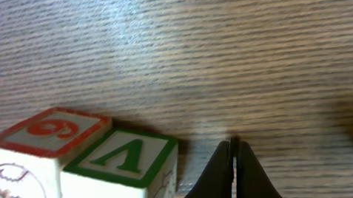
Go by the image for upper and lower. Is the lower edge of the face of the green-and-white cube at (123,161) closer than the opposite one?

Yes

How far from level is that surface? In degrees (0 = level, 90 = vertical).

86 degrees

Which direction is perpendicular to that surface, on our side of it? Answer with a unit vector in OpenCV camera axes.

(0.01, -0.89, -0.47)

